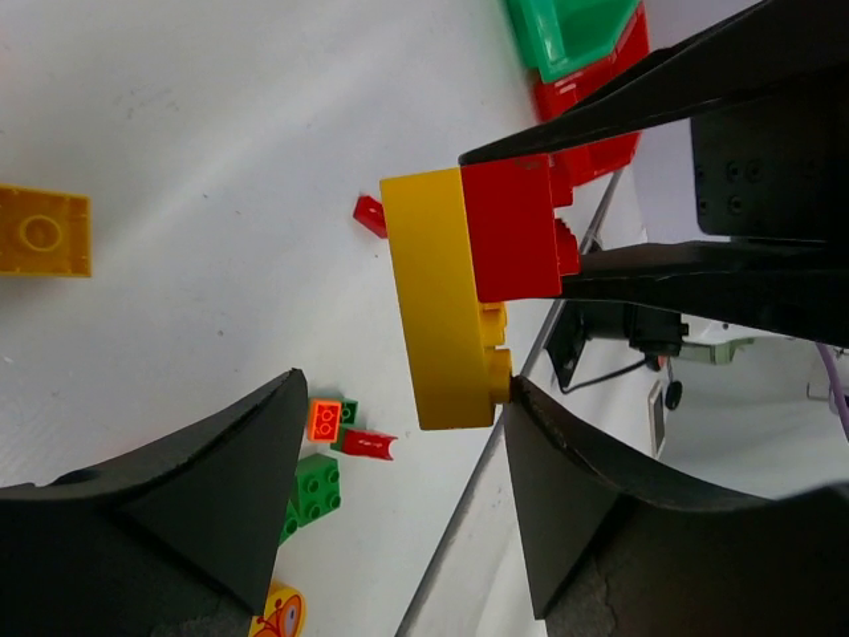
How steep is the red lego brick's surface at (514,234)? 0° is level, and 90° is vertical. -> 62°
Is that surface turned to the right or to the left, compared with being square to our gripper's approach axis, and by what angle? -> Left by 11°
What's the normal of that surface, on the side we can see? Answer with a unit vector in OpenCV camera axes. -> x=-0.16, y=0.25, z=-0.96
